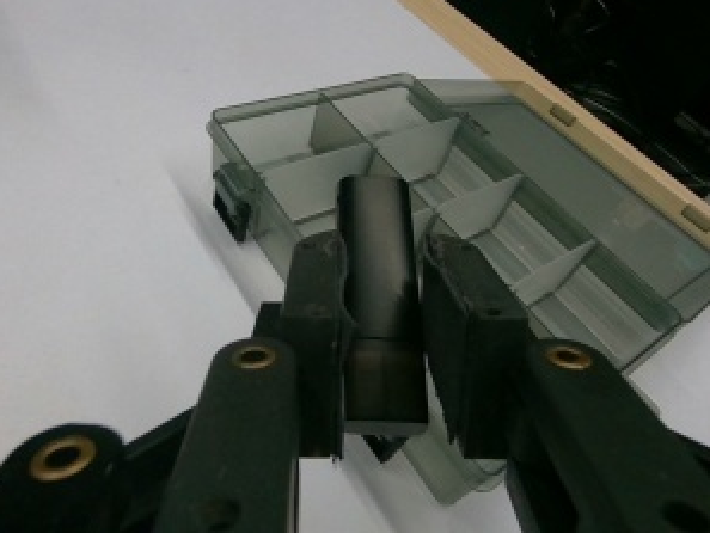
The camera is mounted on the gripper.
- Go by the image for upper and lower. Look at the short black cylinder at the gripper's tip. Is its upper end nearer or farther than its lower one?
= farther
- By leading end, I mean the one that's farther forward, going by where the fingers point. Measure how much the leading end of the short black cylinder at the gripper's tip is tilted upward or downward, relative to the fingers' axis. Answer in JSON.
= {"direction": "up", "degrees": 41}
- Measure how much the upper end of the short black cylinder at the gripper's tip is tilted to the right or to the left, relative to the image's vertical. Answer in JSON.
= {"direction": "left", "degrees": 4}
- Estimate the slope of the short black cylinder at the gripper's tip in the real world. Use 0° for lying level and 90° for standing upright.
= 9°
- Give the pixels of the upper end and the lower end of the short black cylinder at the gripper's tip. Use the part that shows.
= 374,175 and 393,436
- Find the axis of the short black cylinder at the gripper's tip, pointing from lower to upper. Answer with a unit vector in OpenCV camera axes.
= x=-0.04, y=-0.88, z=0.48
